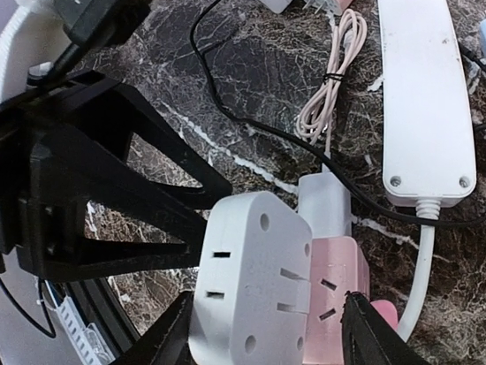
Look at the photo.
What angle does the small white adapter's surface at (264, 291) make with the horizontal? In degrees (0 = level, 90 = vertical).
78 degrees
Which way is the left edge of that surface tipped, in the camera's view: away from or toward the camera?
toward
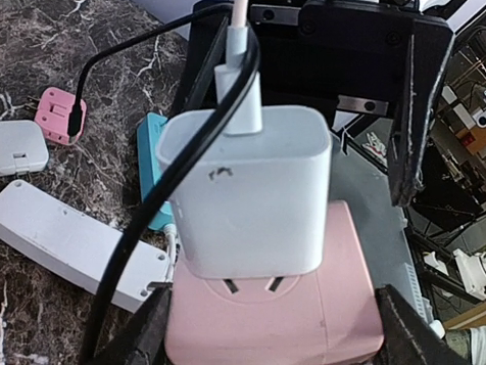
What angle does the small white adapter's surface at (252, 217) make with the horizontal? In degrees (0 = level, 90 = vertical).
79 degrees
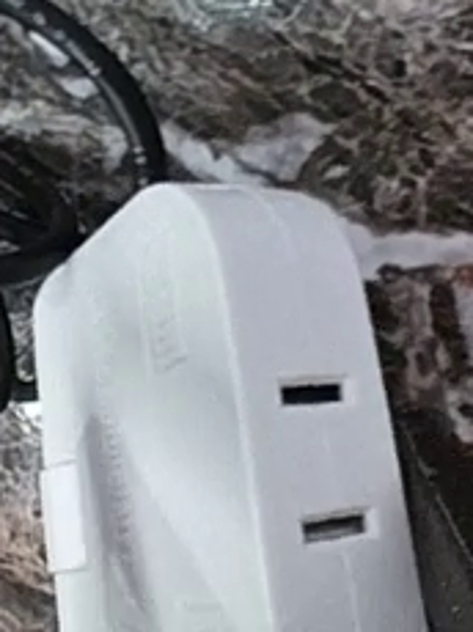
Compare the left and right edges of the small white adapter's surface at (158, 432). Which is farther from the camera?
left
